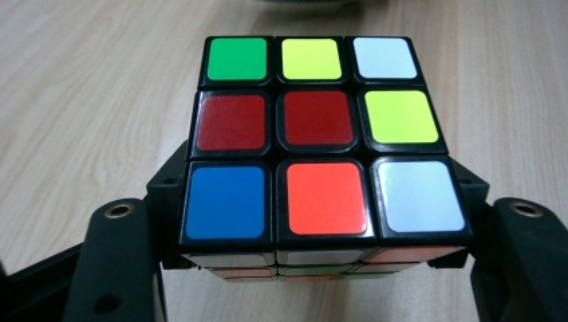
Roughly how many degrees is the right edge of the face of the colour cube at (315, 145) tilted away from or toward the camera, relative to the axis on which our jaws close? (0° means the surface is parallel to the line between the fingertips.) 1° away from the camera
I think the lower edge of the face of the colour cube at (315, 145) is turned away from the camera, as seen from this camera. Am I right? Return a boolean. false
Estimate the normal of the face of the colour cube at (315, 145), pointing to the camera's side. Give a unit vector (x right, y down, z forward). (0.01, -0.43, -0.90)
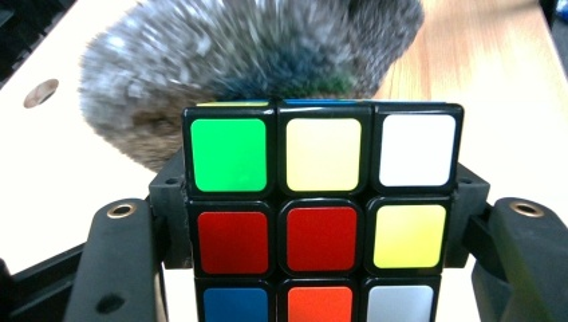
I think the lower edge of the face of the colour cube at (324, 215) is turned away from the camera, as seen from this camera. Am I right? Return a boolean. true
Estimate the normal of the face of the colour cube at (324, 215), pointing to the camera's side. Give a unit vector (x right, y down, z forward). (0.00, 0.19, -0.98)
